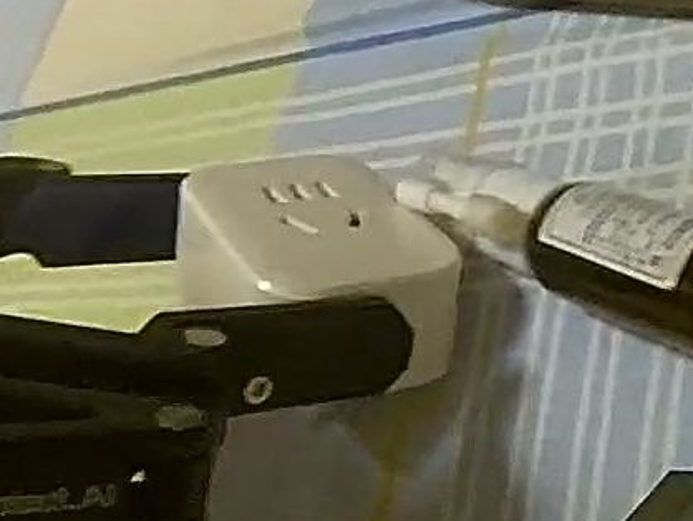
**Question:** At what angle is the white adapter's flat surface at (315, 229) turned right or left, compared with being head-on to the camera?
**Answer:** right by 4 degrees

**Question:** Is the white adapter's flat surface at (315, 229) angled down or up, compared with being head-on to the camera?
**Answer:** up

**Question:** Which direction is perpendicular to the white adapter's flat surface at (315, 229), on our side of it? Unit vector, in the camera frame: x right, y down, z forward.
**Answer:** x=0.04, y=-0.84, z=-0.54

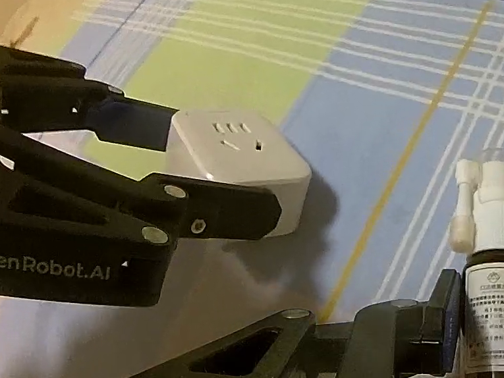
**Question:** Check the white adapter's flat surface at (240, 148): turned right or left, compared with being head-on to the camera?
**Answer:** right

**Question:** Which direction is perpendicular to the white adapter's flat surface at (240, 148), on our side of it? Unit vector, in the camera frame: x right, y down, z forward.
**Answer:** x=0.18, y=-0.81, z=-0.55

